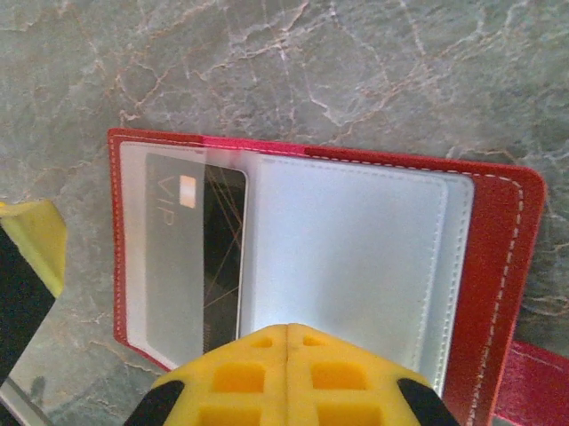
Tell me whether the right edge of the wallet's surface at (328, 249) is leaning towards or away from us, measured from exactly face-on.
Towards
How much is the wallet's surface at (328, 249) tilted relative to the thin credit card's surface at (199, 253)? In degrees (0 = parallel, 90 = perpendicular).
2 degrees
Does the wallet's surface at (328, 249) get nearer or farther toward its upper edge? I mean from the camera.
Nearer
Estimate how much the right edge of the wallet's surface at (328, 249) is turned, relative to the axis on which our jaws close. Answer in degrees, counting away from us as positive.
-33
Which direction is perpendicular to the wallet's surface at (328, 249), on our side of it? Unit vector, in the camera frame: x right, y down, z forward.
[-0.55, 0.15, -0.82]
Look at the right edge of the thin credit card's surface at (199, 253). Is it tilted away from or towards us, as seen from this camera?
Towards
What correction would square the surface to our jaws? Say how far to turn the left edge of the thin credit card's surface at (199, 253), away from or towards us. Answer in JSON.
{"turn": "towards", "degrees": 35}
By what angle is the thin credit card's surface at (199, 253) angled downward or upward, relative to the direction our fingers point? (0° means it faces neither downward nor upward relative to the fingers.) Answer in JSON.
{"direction": "up", "degrees": 15}
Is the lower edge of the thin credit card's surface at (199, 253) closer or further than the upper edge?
Further
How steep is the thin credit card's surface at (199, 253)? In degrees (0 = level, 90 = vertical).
2 degrees
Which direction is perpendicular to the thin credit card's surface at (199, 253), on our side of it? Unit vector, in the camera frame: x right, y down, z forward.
[-0.58, 0.16, -0.80]
